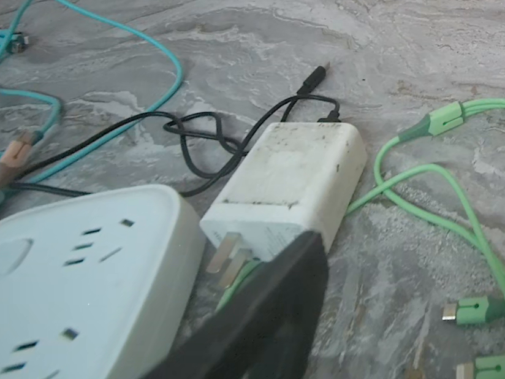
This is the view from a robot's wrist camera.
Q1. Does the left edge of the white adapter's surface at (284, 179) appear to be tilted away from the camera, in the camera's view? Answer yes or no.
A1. Yes.

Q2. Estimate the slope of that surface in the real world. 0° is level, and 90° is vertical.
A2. 4 degrees.

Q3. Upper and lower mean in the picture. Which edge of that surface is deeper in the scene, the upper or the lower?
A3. Upper.

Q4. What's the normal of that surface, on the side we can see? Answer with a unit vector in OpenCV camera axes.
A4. [-0.40, -0.63, -0.66]

